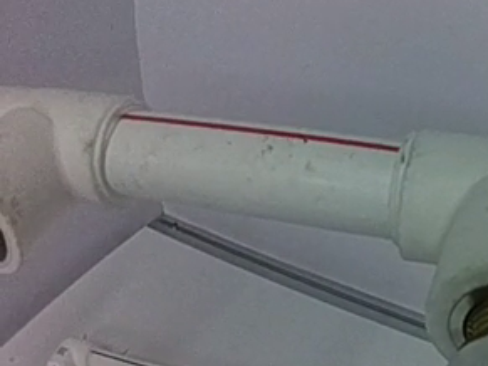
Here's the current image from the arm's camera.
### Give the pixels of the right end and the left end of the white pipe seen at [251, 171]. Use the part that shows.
[395, 197] and [106, 146]

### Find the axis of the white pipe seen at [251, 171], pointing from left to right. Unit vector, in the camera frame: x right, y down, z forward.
(0.88, 0.17, -0.44)

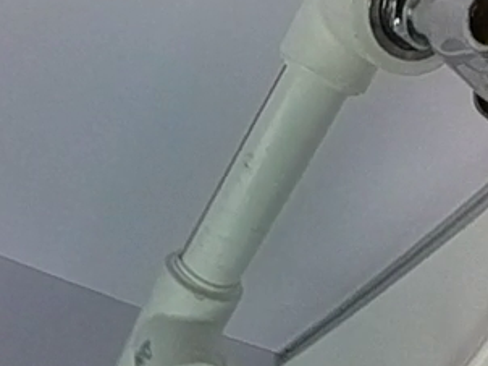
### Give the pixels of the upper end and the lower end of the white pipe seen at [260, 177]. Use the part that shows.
[317, 75] and [203, 280]

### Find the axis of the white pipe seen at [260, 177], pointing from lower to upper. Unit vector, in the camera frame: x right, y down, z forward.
(0.46, -0.84, -0.29)

